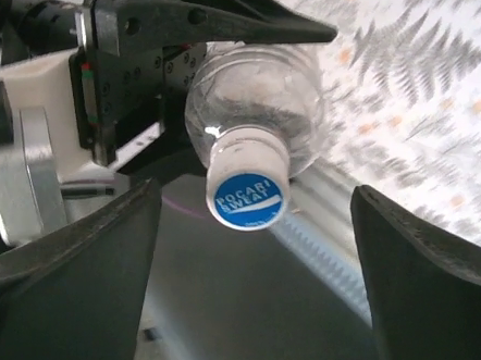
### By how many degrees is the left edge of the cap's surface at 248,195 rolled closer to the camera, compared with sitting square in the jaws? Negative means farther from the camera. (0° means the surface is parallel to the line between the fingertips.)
1

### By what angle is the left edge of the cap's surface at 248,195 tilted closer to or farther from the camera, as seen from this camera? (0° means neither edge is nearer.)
1 degree farther from the camera

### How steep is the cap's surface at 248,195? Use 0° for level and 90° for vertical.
54 degrees

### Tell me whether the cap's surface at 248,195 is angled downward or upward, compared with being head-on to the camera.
downward

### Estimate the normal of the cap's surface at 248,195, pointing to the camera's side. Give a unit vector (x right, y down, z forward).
x=-0.03, y=0.57, z=-0.82

